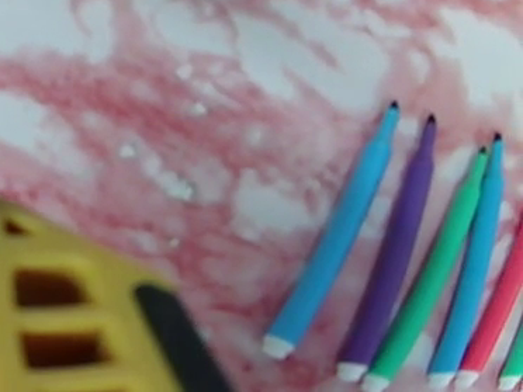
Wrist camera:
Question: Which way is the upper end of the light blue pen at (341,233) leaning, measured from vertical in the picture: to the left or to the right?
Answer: to the right

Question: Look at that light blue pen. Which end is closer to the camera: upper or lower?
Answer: the lower end

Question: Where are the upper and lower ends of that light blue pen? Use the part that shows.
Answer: (394,102) and (270,355)

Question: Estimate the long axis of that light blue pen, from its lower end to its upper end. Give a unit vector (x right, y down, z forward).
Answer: x=0.44, y=-0.83, z=0.35

